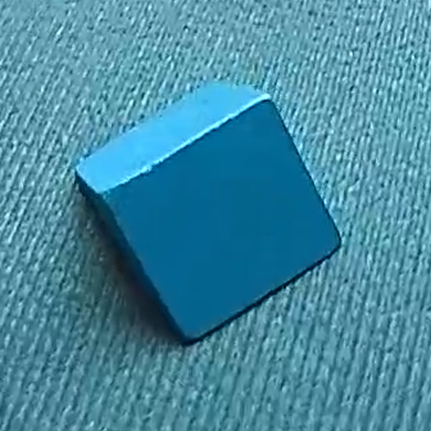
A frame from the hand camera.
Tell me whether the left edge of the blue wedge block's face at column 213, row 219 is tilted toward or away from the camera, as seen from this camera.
Toward.
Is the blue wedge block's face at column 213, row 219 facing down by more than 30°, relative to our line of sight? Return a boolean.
False
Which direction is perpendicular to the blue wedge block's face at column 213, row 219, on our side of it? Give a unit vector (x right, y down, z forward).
x=0.29, y=0.22, z=-0.93
